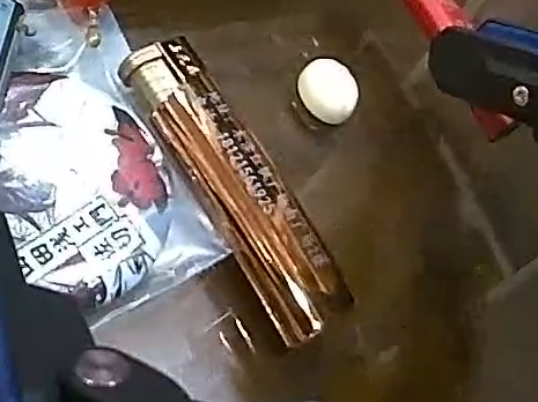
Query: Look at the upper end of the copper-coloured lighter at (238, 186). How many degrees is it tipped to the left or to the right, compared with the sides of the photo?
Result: 31 degrees left
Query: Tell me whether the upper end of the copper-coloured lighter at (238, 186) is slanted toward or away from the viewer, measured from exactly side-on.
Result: away
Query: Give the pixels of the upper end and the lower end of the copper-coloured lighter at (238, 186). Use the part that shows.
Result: (145, 41) and (322, 333)
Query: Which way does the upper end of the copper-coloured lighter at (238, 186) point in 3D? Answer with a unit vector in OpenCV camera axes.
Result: x=-0.54, y=-0.83, z=0.12
